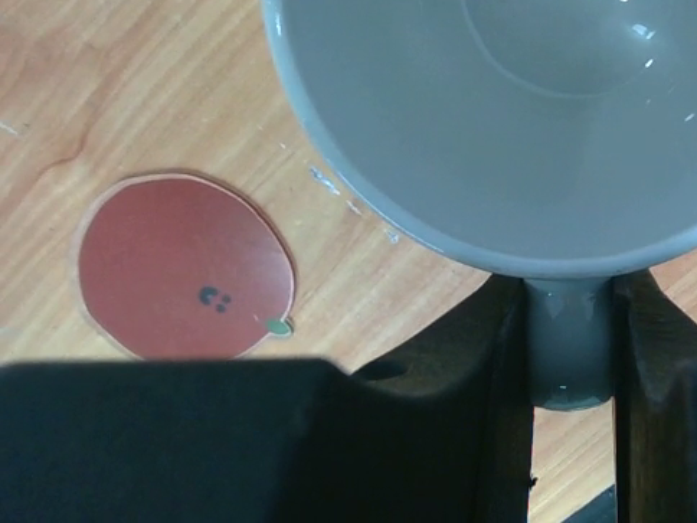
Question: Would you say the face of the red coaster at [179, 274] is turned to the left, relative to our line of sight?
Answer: yes

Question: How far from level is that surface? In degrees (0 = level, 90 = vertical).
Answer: 0°

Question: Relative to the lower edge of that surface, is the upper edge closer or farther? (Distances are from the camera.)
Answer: closer

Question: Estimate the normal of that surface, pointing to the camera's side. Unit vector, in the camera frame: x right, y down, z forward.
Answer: x=-0.35, y=0.43, z=-0.83

